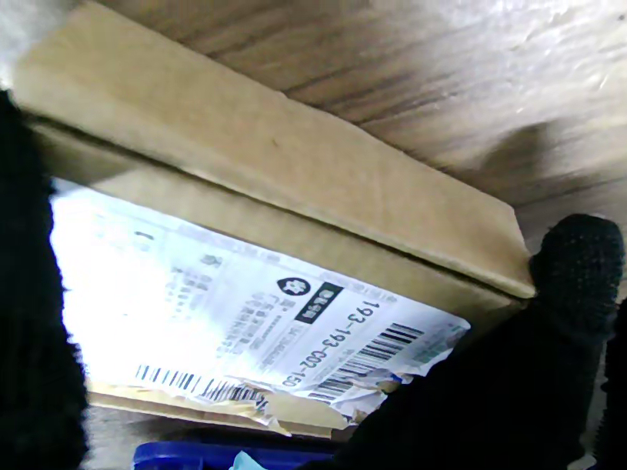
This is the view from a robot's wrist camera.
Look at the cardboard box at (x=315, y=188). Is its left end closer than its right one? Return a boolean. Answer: true
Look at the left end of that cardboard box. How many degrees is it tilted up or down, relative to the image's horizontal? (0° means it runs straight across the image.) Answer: up by 23 degrees
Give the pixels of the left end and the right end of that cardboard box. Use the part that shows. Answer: (x=18, y=61) and (x=537, y=285)
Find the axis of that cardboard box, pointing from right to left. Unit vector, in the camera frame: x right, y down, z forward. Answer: x=-0.92, y=-0.35, z=-0.18
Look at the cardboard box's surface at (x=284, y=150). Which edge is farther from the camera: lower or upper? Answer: upper
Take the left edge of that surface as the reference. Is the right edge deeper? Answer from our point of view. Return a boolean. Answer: true
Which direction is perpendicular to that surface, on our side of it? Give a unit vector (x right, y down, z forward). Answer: x=0.38, y=-0.61, z=-0.69
